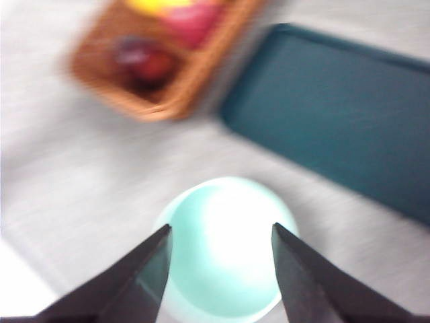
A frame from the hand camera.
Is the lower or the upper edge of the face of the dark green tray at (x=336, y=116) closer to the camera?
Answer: the lower edge
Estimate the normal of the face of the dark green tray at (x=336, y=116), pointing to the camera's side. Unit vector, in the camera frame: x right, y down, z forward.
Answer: x=-0.29, y=-0.37, z=-0.88
